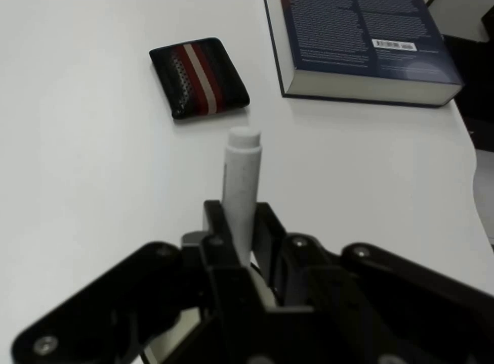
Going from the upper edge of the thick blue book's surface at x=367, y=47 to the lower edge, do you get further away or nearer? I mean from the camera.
nearer
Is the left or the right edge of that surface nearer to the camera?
left
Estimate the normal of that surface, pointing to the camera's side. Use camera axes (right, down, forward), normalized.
(0.28, -0.49, -0.83)
